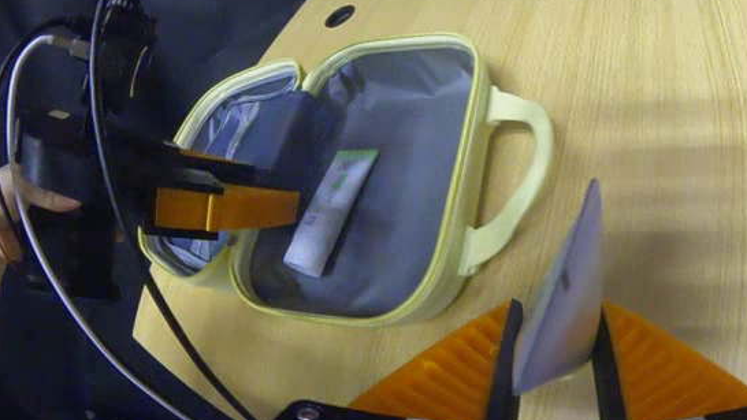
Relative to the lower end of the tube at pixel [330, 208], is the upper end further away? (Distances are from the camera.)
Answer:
Yes.
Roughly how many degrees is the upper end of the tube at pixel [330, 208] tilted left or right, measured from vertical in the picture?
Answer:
Right by 27 degrees.
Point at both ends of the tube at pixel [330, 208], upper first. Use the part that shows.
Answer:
[364, 145] and [299, 272]
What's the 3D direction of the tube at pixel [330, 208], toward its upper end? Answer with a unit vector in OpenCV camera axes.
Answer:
(0.40, -0.89, 0.21)
